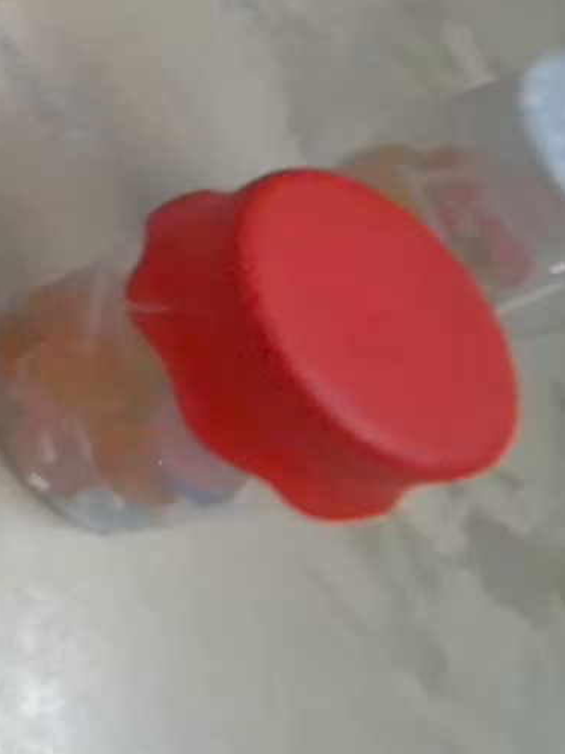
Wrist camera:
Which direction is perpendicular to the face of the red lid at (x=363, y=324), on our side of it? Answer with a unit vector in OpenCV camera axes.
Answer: x=0.68, y=-0.28, z=-0.68
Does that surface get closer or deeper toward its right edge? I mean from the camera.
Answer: deeper
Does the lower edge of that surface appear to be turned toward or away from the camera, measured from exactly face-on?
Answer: toward
